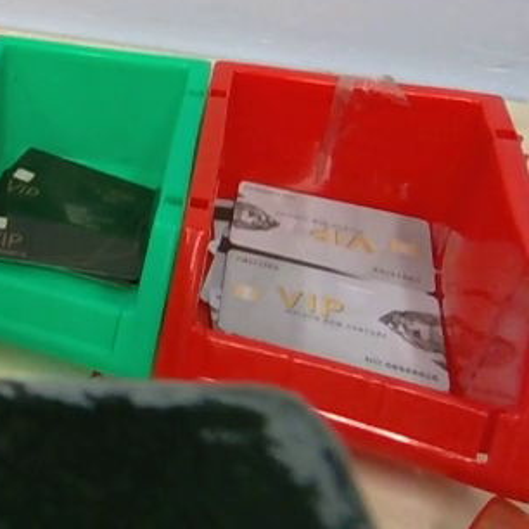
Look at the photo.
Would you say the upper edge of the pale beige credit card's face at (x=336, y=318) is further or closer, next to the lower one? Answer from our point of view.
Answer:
Further
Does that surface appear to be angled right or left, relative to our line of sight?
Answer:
Right
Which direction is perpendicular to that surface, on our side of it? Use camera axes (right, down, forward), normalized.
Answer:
x=0.23, y=-0.70, z=-0.67
